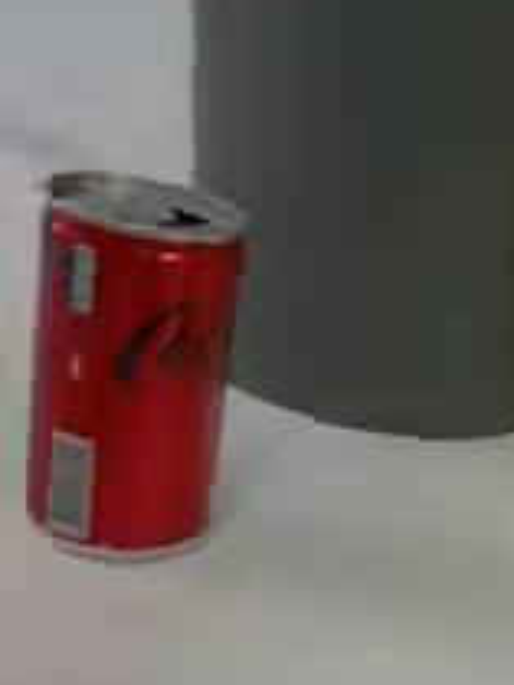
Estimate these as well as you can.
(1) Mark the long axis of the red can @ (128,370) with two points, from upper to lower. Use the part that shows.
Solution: (146,181) and (111,555)
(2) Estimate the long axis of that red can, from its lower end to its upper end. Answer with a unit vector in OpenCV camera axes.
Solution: [0.15, -0.93, -0.33]
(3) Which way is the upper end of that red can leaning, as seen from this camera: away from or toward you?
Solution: Toward me.
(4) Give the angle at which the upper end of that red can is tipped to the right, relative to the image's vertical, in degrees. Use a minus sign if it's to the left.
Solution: 5
